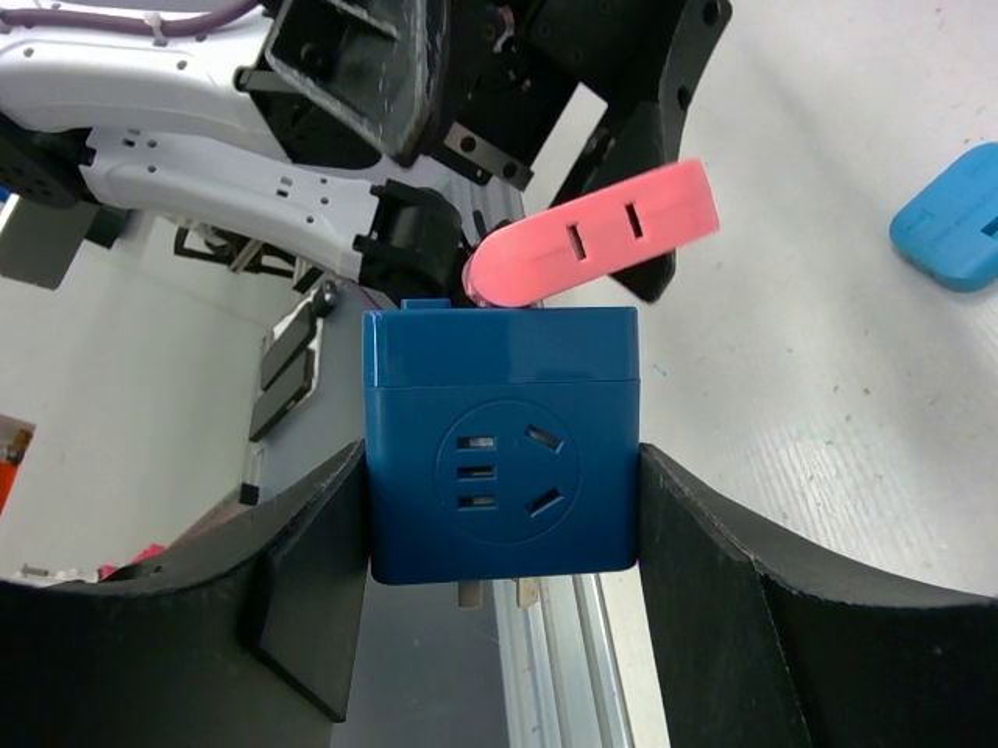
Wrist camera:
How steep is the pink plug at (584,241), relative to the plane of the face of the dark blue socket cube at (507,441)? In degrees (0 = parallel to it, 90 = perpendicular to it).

0 degrees.

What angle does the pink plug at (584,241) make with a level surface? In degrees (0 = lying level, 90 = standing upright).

33 degrees.

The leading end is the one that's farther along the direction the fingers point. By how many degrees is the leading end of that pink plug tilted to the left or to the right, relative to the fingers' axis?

Right by 72 degrees.

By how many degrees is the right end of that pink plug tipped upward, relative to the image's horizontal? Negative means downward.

21

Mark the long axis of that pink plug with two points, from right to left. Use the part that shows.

(711,193) and (464,285)

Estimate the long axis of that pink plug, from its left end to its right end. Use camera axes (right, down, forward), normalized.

x=0.93, y=-0.36, z=0.04

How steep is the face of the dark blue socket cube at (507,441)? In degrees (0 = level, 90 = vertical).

60 degrees.

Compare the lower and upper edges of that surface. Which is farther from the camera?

Lower.

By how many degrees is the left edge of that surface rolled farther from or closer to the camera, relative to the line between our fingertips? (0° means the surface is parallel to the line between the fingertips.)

Closer by 6 degrees.

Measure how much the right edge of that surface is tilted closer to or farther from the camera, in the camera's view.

Farther by 5 degrees.

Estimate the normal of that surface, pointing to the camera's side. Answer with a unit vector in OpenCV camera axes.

x=0.08, y=0.11, z=-0.99

